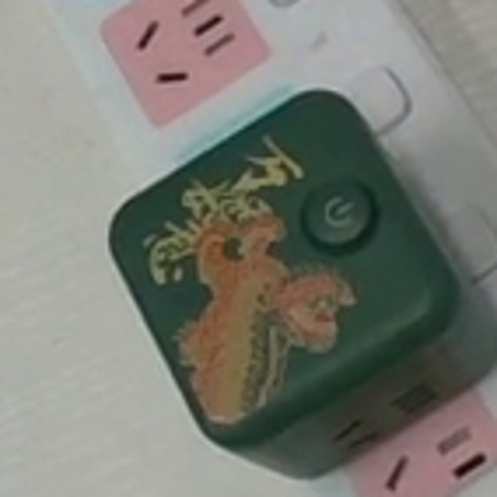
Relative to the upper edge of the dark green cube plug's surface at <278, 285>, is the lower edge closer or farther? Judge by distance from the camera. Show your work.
Normal (right, down, forward): [-0.30, -0.25, -0.92]
Result: closer
